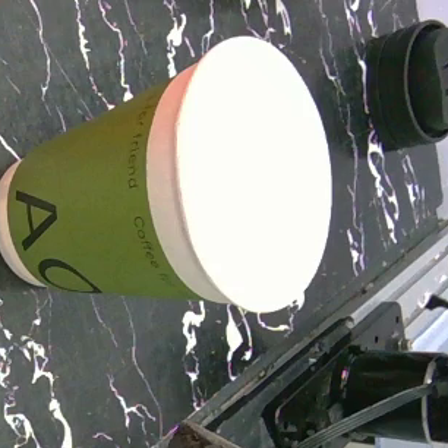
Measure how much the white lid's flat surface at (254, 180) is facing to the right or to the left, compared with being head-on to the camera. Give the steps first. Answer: Normal (right, down, forward): x=0.81, y=-0.12, z=-0.57
Result: right by 57 degrees
